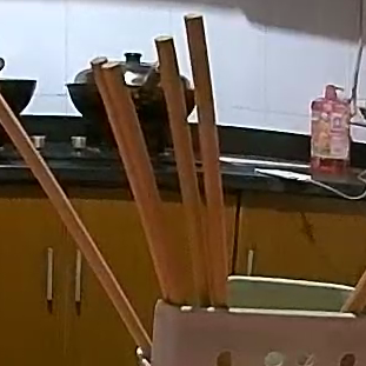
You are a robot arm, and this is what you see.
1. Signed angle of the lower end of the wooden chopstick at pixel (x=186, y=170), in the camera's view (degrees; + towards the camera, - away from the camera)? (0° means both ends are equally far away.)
-24
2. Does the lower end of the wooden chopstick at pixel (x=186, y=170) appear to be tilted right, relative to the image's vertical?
Yes.
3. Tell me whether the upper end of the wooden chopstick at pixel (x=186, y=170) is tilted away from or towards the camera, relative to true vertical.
Towards the camera.
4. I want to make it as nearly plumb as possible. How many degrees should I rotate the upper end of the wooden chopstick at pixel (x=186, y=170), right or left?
Turn it right by 11 deg.
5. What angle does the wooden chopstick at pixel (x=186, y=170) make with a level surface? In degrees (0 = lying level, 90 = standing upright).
67 deg.
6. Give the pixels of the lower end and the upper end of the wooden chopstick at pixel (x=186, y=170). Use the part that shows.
(x=203, y=306) and (x=163, y=36)
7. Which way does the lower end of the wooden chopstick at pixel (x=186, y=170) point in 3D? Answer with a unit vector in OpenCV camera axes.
x=0.12, y=0.91, z=0.41
